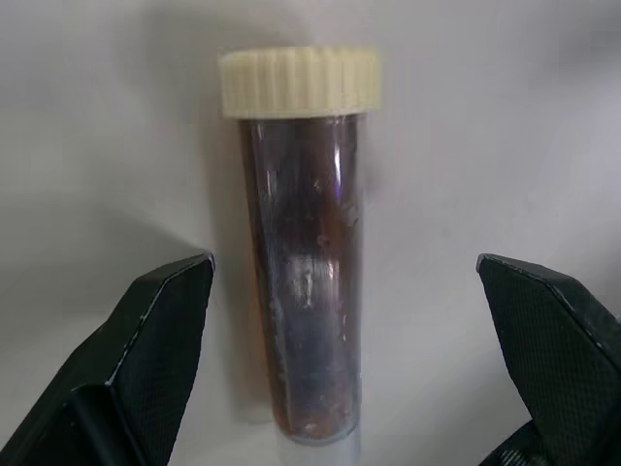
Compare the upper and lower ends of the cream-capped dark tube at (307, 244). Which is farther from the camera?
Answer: lower
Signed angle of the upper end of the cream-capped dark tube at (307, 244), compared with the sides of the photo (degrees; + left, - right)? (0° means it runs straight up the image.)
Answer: 5
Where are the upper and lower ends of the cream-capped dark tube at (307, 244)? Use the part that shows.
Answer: (291, 47) and (324, 445)
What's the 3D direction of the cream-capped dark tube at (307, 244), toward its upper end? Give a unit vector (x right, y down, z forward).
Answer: [-0.07, -0.92, -0.39]
